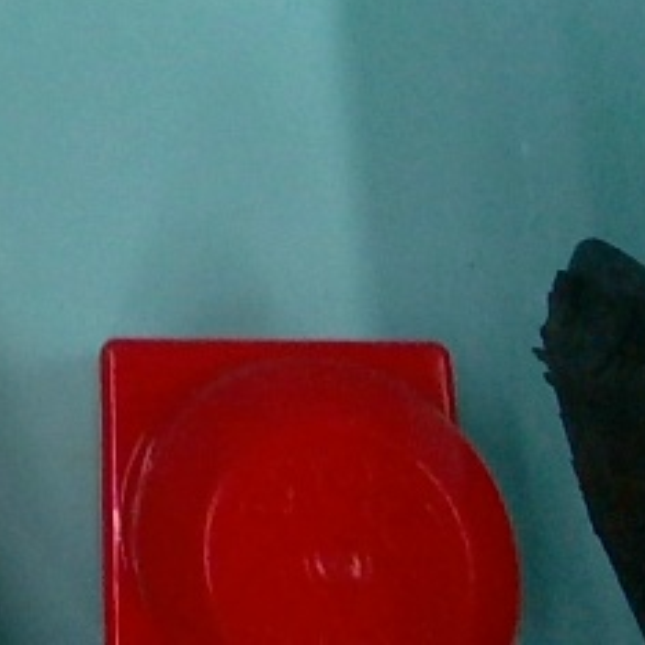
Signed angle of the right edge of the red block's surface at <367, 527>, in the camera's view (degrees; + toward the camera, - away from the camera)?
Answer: -42
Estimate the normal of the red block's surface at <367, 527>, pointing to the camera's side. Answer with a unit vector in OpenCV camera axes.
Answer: x=0.65, y=-0.10, z=-0.75
